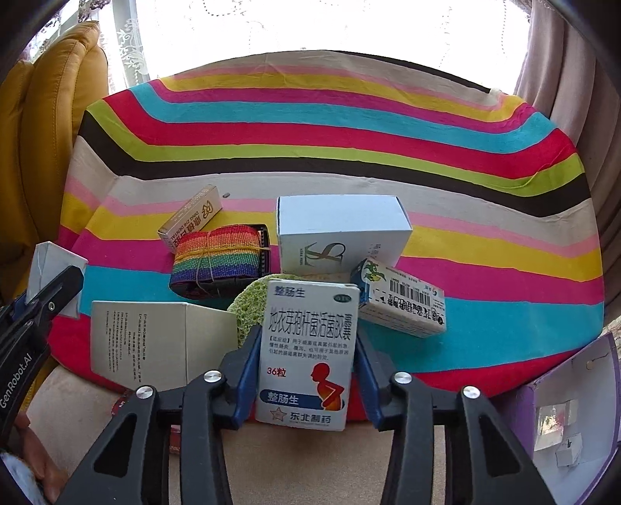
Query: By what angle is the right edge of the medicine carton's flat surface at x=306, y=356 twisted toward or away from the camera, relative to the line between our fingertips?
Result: 4 degrees toward the camera.
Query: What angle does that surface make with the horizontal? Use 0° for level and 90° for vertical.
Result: 20 degrees.
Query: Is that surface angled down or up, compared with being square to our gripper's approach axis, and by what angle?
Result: 30 degrees up.
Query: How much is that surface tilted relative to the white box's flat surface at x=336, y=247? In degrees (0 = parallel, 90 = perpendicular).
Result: 65 degrees.
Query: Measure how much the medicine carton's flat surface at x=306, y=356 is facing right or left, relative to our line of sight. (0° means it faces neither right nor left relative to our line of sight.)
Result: 3 degrees left.
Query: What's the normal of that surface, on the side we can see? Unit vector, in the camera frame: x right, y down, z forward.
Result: (-0.04, -0.33, -0.94)
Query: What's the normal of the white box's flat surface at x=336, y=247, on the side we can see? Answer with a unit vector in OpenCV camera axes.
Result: (0.09, 0.70, -0.71)
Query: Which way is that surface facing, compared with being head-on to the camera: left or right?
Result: Right.
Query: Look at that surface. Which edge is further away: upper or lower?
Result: The lower edge.
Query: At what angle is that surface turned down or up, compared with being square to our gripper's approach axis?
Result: 34 degrees down.
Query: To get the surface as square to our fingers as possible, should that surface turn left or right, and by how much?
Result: Turn it 5 degrees left.
